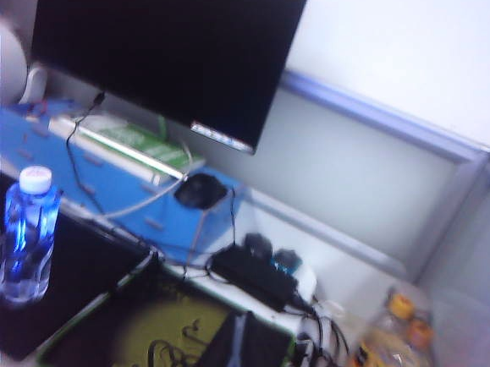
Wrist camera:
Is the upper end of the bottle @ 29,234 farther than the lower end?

No

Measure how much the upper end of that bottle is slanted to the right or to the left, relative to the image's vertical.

Right by 7°

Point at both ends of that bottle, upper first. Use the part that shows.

37,166 and 21,306

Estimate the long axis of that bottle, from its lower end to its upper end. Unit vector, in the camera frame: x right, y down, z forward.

[0.28, -0.88, -0.38]

